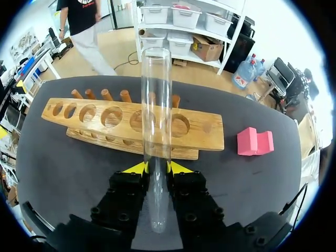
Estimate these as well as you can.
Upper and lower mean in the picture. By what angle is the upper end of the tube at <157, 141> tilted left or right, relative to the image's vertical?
1° left
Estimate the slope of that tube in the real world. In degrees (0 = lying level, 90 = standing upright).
26°
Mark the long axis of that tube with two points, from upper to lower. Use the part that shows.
<157, 47> and <159, 232>
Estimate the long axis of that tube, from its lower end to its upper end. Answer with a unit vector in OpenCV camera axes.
(0.00, -1.00, -0.07)
